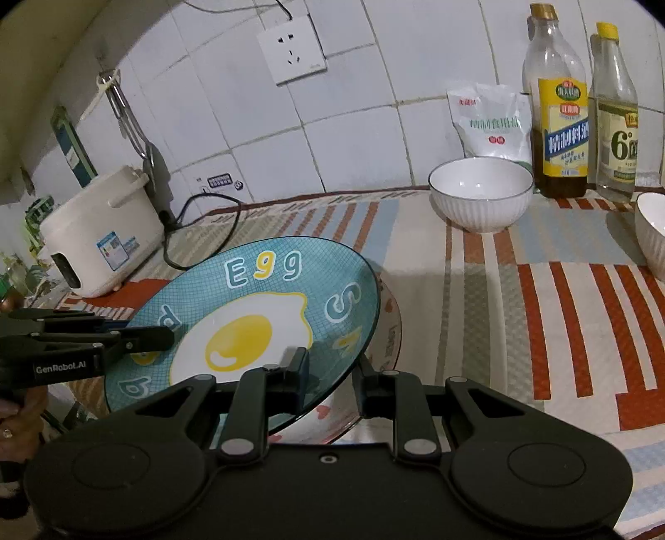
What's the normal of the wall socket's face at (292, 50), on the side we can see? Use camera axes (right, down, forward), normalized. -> (-0.29, 0.63, -0.72)
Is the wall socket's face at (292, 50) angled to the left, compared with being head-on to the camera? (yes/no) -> Yes
